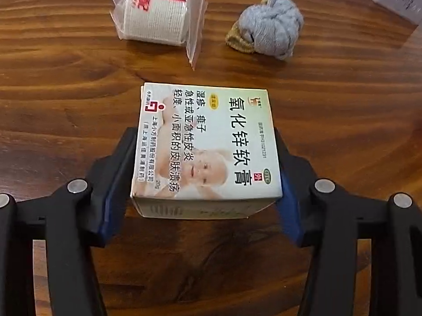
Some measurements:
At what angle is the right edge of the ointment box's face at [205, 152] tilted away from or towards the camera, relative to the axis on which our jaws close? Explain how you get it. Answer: Normal (right, down, forward): x=0.15, y=-0.32, z=-0.94
Line between the fingertips: x=1.00, y=0.00, z=0.05
Result: 6 degrees away
